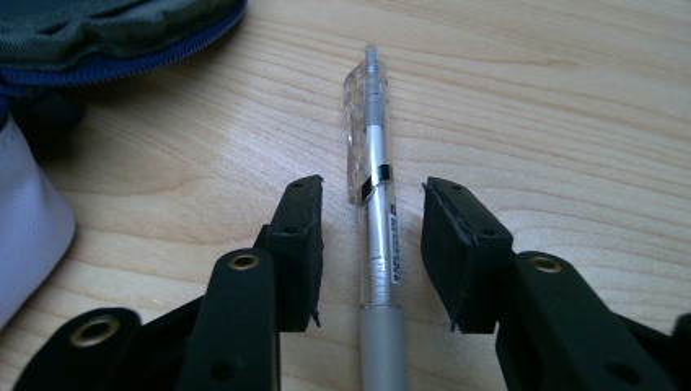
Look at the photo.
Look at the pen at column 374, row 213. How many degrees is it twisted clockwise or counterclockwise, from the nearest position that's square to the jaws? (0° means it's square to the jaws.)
counterclockwise by 3°
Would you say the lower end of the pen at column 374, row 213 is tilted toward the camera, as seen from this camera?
yes
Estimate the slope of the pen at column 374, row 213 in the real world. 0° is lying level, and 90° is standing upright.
0°
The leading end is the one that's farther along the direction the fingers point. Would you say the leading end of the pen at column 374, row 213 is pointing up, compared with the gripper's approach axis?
yes
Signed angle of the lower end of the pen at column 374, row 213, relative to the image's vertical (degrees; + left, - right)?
-4
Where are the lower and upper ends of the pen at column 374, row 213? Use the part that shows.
column 387, row 390 and column 361, row 45
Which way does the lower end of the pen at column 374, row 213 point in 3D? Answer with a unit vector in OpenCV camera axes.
x=0.04, y=0.92, z=-0.40
